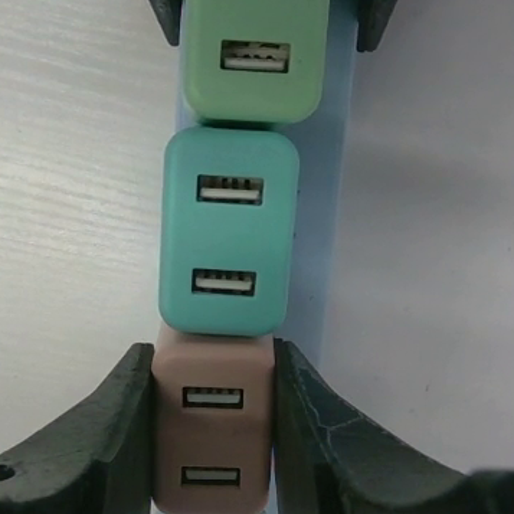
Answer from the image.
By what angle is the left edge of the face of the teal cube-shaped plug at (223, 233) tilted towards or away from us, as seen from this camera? Towards us by 1°
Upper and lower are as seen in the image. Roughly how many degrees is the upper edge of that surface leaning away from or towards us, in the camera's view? Towards us by 6°
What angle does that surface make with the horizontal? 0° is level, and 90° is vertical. 3°
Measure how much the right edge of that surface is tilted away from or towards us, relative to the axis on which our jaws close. Away from us by 1°
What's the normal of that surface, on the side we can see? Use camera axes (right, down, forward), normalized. (0.07, 0.14, -0.99)
